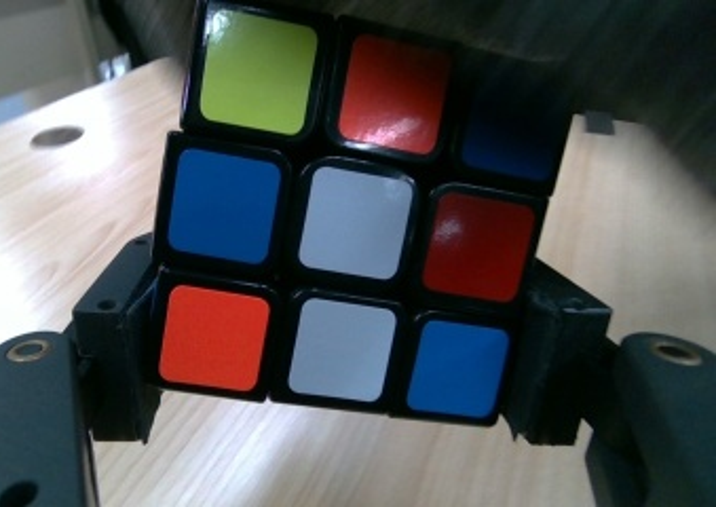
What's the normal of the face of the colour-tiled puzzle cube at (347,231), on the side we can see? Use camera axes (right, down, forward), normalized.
[0.17, 0.12, -0.98]
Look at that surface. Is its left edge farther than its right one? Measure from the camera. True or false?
false
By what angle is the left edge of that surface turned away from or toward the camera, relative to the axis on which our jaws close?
1 deg away
